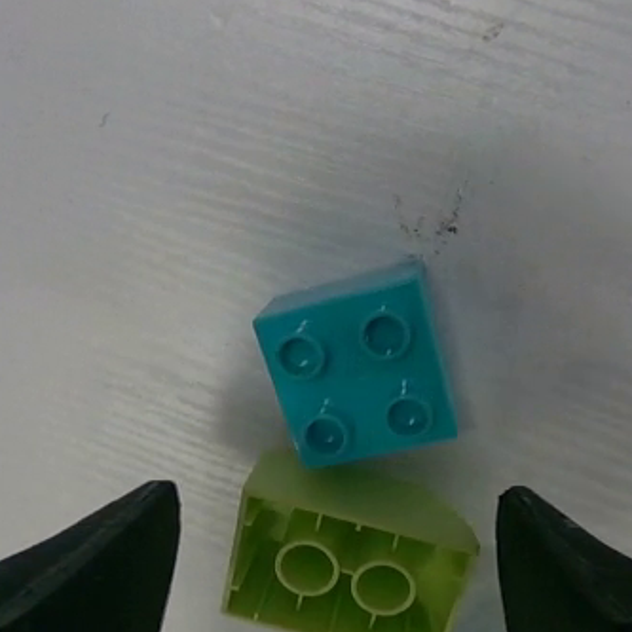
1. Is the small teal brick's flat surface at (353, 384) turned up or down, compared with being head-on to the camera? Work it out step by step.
Normal (right, down, forward): [-0.15, 0.24, -0.96]
Result: Down.
